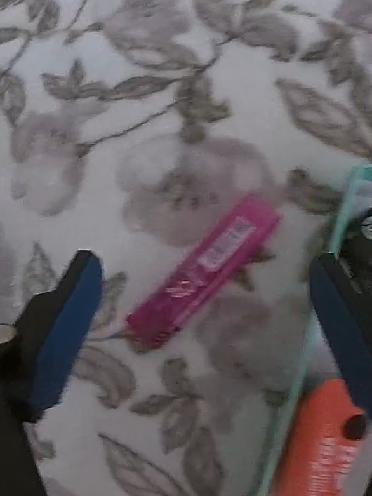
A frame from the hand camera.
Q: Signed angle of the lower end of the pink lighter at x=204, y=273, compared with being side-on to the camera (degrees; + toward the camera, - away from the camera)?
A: -1
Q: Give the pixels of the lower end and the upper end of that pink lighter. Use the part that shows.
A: x=140, y=341 and x=266, y=202
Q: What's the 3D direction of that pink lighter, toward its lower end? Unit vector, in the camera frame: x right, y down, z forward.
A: [-0.67, 0.74, 0.00]
